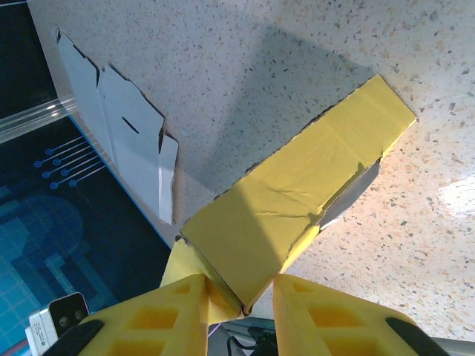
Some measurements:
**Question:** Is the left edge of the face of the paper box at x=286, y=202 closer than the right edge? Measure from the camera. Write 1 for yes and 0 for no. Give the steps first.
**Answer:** Normal (right, down, forward): [0.30, -0.38, -0.87]
Result: 1

